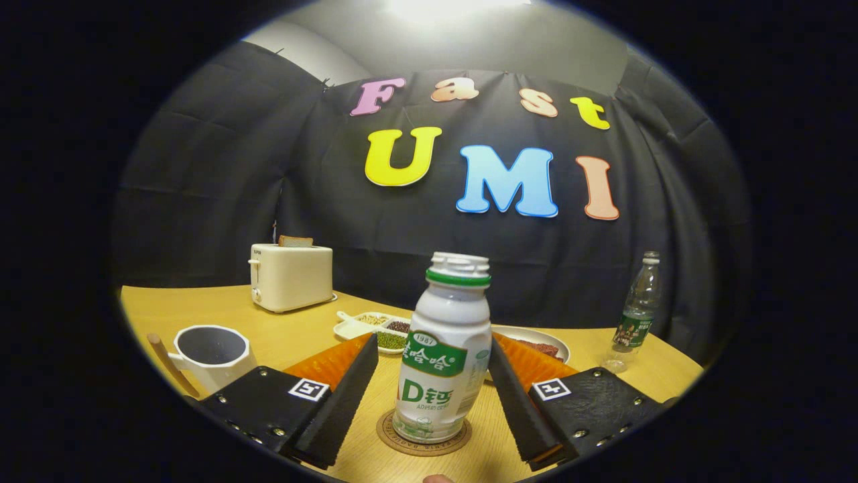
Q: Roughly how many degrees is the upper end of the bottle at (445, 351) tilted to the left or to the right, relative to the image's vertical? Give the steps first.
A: Ends: upper (461, 254); lower (424, 443)
Result: 11° right.
